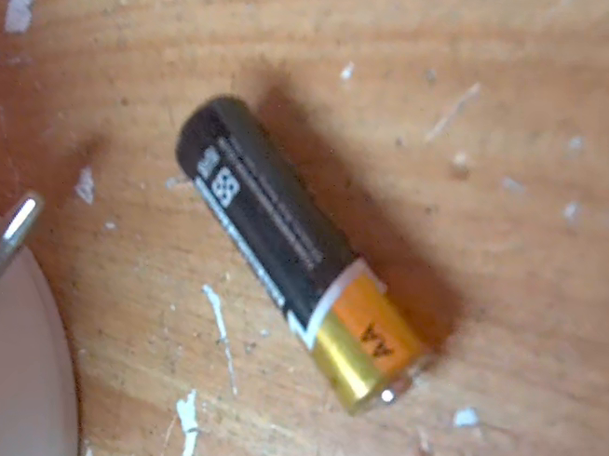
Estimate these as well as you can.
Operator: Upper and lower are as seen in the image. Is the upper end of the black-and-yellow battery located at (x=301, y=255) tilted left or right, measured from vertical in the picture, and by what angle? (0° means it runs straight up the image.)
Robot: Left by 35 degrees
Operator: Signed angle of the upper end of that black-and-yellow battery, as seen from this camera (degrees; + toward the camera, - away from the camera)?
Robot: -25
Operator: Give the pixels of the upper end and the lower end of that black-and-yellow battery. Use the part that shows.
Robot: (x=199, y=108) and (x=398, y=394)
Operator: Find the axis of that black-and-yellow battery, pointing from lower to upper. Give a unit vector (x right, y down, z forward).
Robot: x=-0.56, y=-0.71, z=0.42
